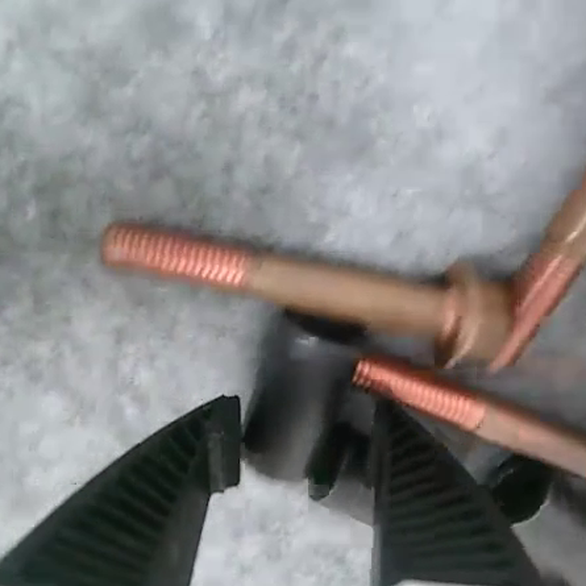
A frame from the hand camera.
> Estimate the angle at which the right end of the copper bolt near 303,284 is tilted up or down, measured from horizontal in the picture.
13° down
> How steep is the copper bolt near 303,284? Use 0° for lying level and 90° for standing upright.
1°
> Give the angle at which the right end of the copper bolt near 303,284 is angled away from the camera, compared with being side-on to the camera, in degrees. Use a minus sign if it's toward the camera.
7
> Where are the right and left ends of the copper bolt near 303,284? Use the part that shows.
509,331 and 102,239
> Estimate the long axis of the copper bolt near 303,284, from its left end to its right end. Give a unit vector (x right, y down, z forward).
(0.97, 0.22, 0.09)
